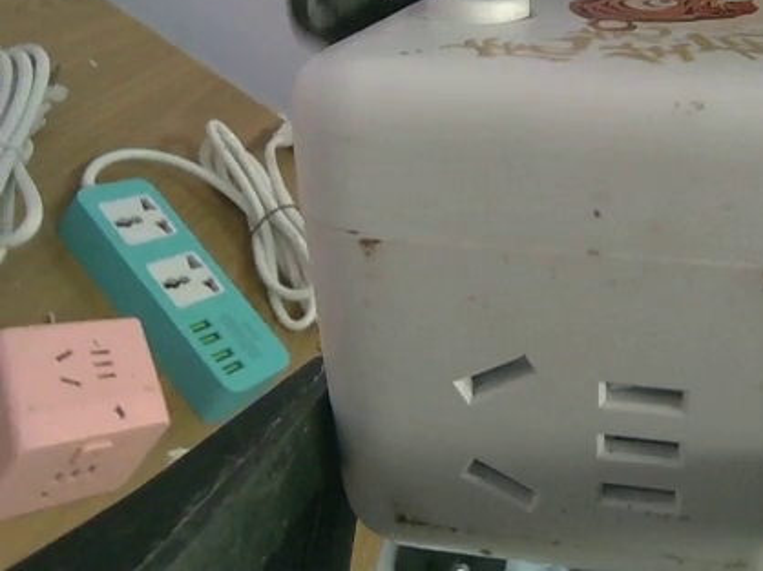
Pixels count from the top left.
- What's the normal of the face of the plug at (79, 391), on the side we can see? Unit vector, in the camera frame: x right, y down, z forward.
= (0.52, -0.60, -0.61)
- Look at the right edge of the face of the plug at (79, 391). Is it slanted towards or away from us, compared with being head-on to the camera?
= away
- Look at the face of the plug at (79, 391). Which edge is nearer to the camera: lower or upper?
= lower
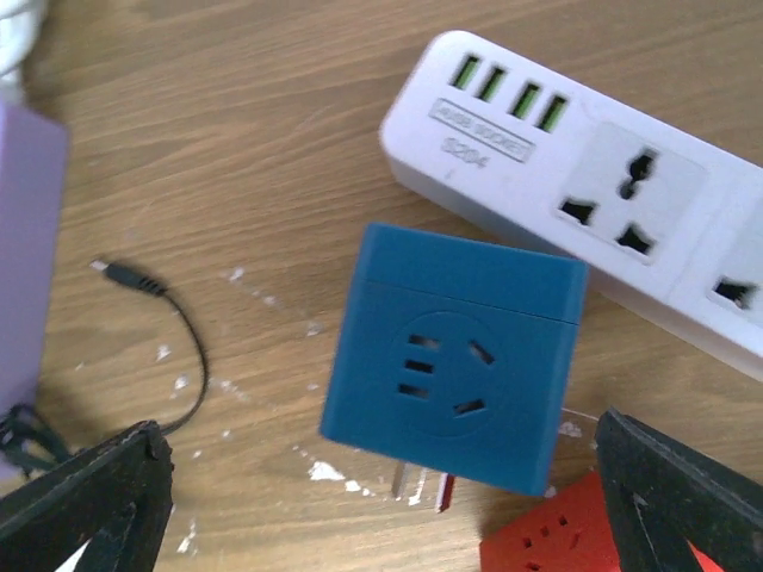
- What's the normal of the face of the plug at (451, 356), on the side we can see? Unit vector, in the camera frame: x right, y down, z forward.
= (-0.18, -0.11, -0.98)
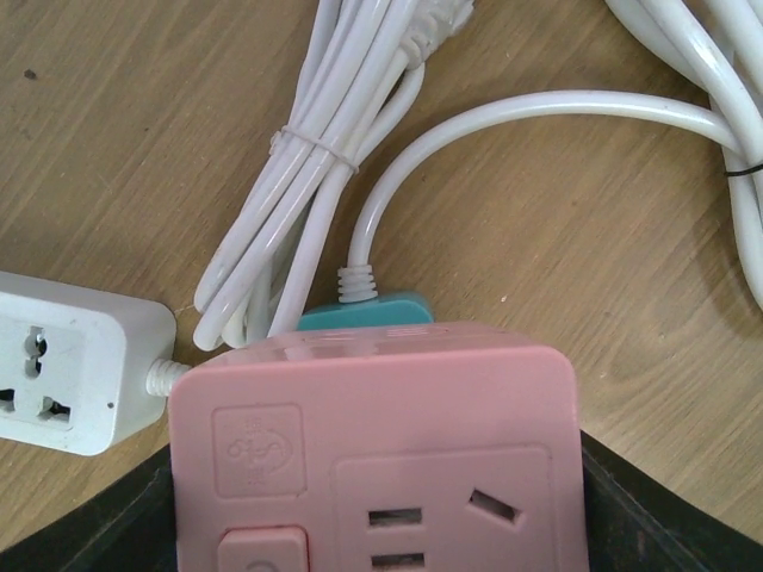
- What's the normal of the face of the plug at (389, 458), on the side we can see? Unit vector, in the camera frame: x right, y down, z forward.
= (0.02, 0.01, -1.00)
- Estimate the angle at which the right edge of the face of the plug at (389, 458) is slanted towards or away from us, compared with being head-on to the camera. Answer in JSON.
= {"direction": "away", "degrees": 2}
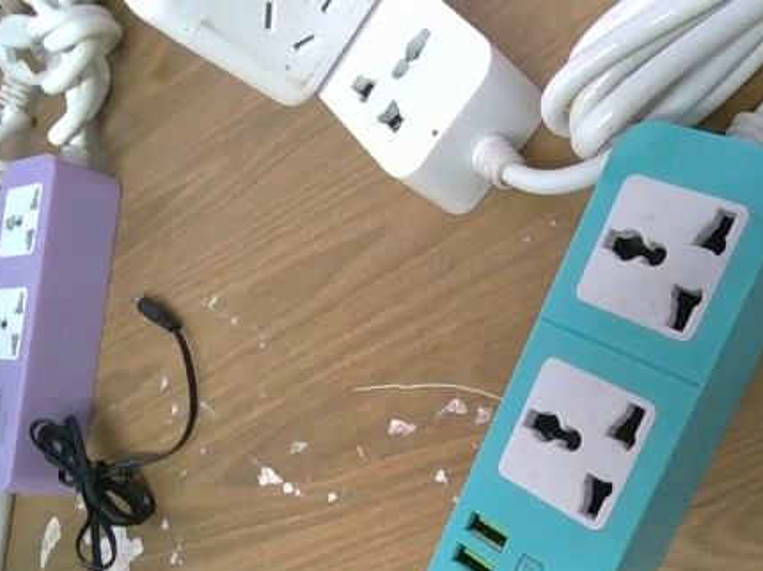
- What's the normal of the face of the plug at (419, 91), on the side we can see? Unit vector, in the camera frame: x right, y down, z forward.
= (-0.67, -0.25, -0.70)
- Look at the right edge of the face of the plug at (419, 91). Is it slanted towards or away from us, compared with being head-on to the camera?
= towards
